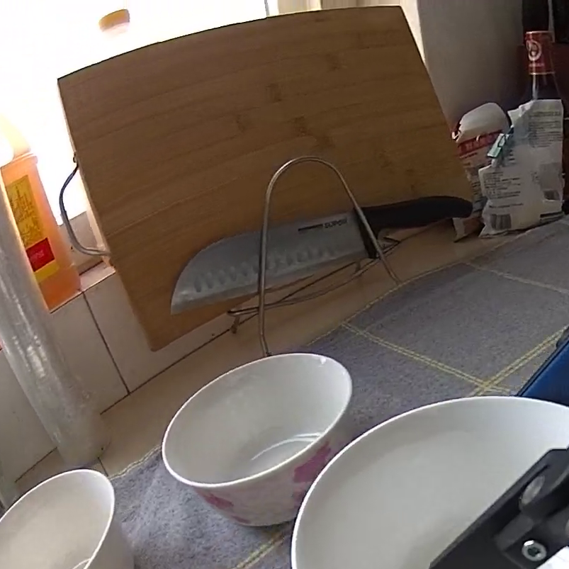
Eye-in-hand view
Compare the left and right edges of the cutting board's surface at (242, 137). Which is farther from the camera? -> right
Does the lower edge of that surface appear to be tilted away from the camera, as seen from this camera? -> no
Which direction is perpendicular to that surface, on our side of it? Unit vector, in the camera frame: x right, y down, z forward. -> (0.37, -0.15, -0.92)
